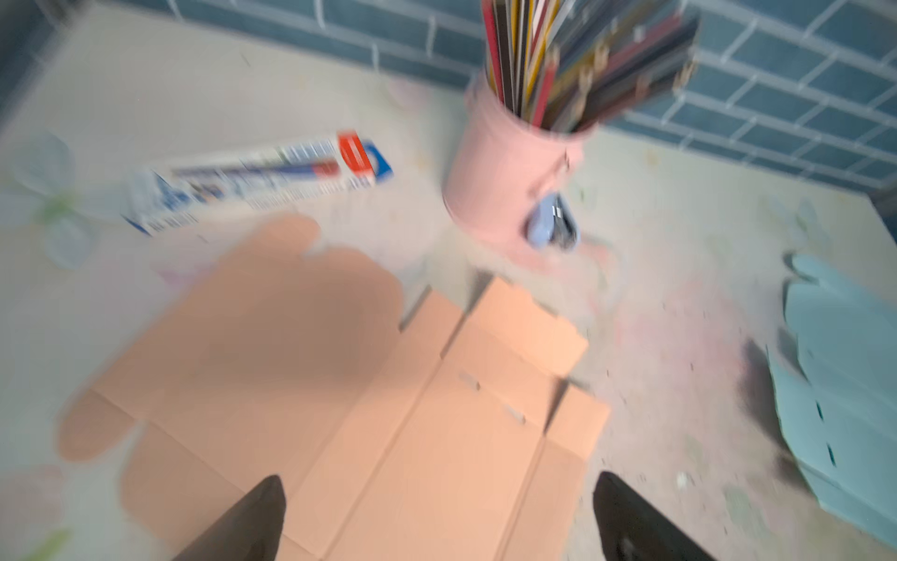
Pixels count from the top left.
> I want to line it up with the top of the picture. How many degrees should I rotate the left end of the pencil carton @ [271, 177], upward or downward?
turn it upward by 12°
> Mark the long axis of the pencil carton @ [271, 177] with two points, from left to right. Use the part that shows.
[120, 209] and [387, 153]
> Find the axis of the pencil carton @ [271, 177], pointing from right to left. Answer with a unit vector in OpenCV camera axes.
x=-0.86, y=0.31, z=-0.41
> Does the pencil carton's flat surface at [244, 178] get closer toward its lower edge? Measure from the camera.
yep
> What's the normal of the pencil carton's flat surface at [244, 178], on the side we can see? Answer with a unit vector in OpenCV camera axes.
x=0.27, y=-0.40, z=-0.88
